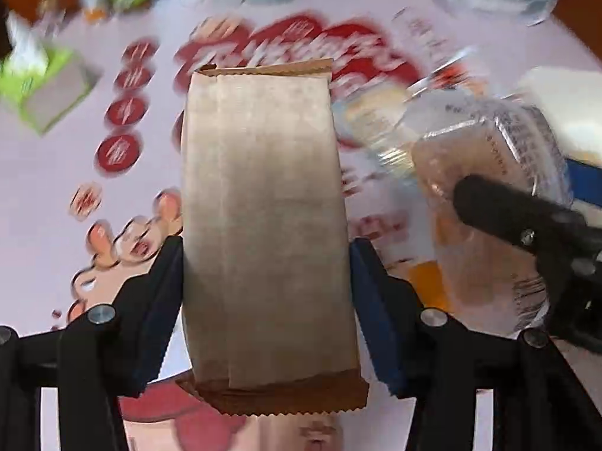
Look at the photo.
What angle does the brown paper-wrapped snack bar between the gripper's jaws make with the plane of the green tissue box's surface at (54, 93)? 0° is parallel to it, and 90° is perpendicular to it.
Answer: 35 degrees.
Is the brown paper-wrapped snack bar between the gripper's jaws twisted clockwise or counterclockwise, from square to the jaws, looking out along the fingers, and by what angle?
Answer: 6 degrees CCW.
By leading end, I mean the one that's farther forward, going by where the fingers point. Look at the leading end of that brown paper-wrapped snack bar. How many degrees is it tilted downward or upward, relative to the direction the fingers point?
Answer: 53 degrees up.
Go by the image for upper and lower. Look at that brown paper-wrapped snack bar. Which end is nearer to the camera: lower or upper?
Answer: Lower.
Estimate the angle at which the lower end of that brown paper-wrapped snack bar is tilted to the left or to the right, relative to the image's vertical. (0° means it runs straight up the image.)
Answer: 5 degrees right.
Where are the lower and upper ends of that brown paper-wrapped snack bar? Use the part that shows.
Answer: (278, 419) and (250, 65)
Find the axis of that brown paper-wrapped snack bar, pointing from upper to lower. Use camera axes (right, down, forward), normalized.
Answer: x=0.10, y=0.98, z=-0.17
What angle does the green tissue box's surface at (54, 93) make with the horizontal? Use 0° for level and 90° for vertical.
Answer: 90 degrees.
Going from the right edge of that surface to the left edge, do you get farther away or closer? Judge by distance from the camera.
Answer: Closer.
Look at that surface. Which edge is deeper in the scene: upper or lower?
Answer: Lower.
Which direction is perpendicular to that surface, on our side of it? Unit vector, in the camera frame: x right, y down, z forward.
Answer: x=0.86, y=0.46, z=-0.21
